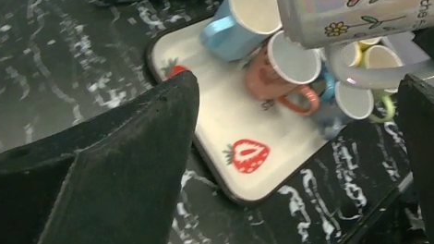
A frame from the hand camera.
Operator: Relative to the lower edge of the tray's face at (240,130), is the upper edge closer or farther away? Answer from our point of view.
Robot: Farther away.
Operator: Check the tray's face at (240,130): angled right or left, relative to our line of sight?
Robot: Right.
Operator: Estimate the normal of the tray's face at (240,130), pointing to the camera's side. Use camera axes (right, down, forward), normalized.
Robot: (0.39, -0.29, -0.87)
